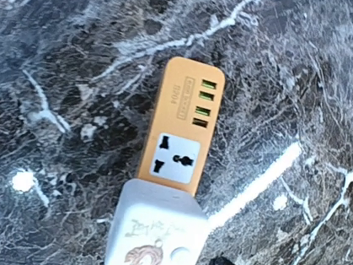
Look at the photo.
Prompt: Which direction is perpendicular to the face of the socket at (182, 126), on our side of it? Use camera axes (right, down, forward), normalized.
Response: (0.16, 0.05, -0.99)

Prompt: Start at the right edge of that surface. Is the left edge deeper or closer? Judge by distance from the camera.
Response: closer

